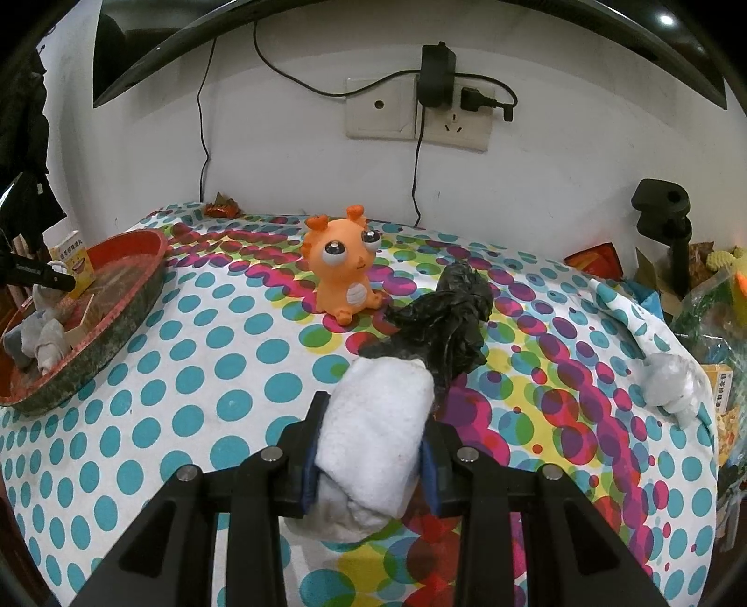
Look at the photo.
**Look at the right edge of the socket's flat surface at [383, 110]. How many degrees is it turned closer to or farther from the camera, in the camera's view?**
closer to the camera by 17 degrees

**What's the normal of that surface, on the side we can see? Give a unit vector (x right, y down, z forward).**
x=-0.33, y=0.59, z=-0.74

